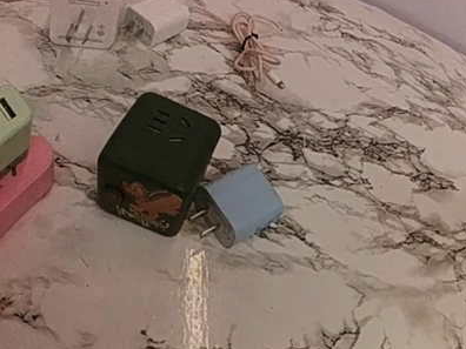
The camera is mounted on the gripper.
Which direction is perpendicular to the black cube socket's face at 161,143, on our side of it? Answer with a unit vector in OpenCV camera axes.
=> [0.26, -0.53, -0.80]
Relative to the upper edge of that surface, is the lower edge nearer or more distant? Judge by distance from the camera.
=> Nearer.
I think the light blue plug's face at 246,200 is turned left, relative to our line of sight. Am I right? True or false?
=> False.
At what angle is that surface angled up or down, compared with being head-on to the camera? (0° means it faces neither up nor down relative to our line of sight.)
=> Up by 30°.
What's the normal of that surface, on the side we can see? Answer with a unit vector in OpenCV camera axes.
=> [0.28, -0.53, -0.80]
